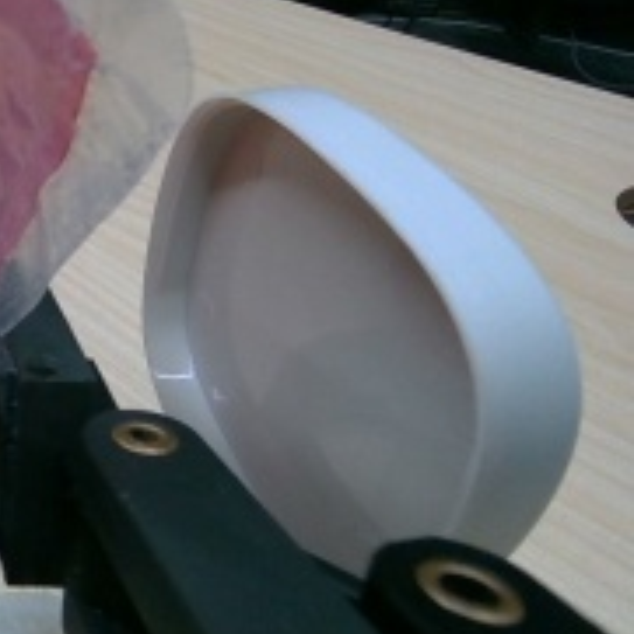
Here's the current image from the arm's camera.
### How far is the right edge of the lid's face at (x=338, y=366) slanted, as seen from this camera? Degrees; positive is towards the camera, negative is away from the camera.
58

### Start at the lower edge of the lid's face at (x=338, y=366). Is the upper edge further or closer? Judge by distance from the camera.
closer

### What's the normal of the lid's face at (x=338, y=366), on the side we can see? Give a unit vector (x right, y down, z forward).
x=-0.85, y=0.11, z=-0.51

